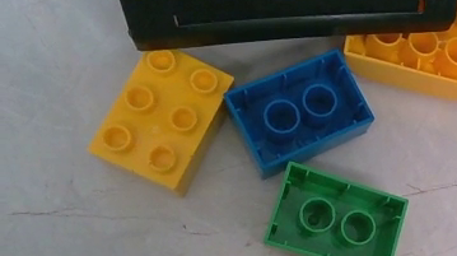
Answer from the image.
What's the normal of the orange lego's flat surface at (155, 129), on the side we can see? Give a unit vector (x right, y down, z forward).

[-0.04, -0.30, -0.95]

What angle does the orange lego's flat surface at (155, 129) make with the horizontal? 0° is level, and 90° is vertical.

1 degree

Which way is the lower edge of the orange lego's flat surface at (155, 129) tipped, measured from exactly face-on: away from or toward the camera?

toward

